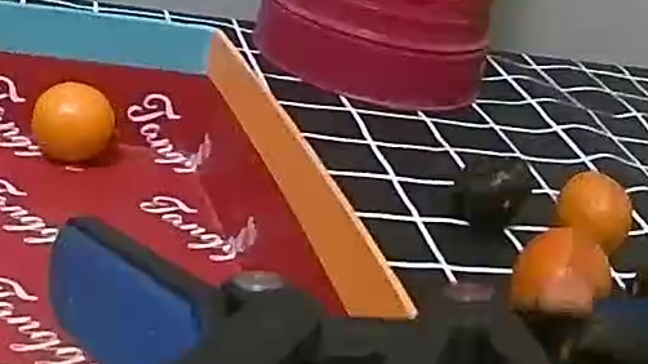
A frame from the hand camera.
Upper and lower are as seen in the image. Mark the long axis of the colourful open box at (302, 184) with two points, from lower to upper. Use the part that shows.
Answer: (388, 332) and (208, 40)
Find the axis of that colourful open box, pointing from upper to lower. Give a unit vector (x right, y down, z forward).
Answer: x=0.34, y=0.47, z=-0.81
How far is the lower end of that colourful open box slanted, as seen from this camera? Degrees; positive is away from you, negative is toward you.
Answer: -58
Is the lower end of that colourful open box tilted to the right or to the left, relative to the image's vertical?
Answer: right
